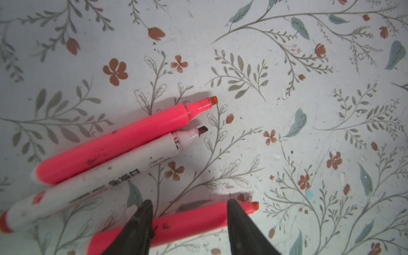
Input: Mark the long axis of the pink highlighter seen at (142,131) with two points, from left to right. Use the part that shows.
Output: (32,179) and (217,99)
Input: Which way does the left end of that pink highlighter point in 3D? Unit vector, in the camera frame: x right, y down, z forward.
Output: x=-0.89, y=0.39, z=-0.24
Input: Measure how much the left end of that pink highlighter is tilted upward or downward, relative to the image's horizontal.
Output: down by 24 deg
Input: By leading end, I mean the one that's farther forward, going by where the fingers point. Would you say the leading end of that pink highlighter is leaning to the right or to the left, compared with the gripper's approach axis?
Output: right
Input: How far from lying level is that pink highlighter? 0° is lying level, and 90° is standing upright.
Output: 1 deg
